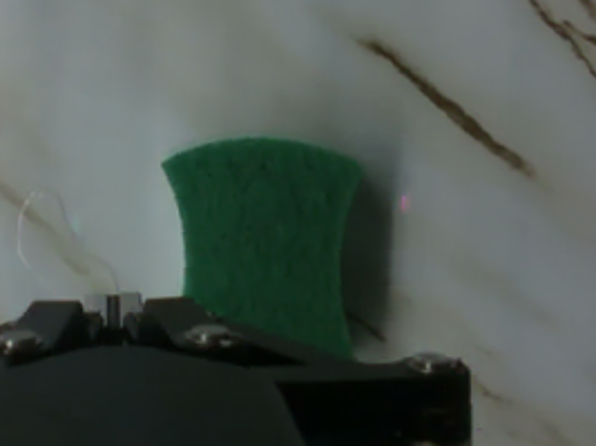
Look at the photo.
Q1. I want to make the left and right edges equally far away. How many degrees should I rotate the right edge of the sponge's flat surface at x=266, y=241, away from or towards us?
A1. Turn it towards us by 7 degrees.

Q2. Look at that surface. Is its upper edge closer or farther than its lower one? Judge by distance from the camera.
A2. Closer.

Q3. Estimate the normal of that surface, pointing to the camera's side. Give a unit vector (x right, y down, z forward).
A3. [0.15, 0.13, -0.98]

